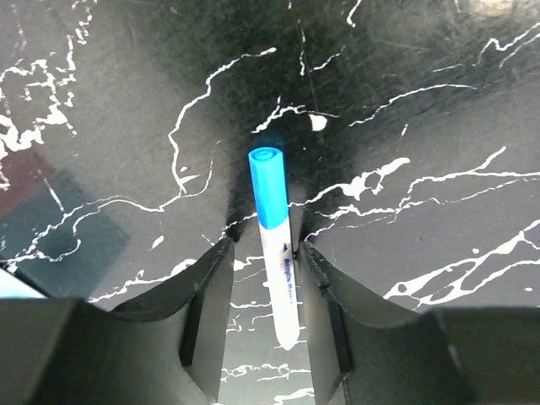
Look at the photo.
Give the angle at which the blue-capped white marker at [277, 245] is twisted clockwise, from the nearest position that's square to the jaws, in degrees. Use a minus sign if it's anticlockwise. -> -6
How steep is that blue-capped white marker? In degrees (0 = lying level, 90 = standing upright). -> 1 degree
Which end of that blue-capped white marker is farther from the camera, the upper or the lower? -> lower
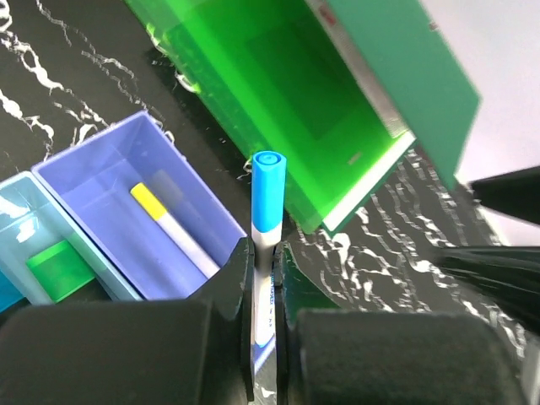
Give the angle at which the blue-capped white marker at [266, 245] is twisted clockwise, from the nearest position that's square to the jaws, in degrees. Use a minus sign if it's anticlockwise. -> 1
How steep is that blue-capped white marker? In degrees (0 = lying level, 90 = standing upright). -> 45 degrees
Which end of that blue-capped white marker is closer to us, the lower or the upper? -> upper
